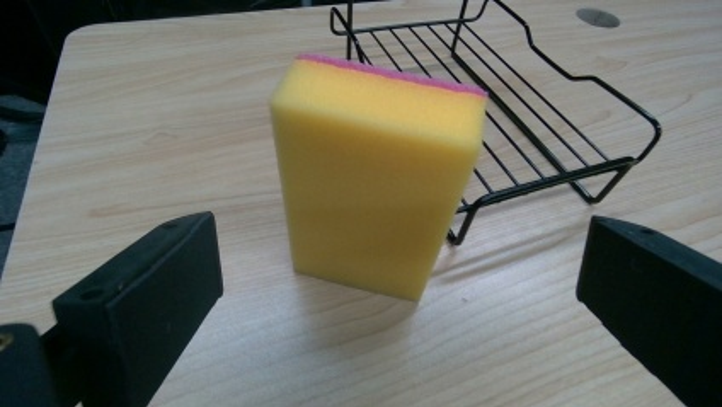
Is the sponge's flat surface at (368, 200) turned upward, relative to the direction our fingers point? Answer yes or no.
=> no
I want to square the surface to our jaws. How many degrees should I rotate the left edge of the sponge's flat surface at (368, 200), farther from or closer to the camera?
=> turn it 13° closer to the camera
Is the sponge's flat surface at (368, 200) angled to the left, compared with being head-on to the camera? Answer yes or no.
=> yes
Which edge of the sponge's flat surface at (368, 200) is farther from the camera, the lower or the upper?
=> lower
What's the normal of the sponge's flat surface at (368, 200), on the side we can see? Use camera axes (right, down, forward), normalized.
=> [-0.23, 0.74, -0.64]
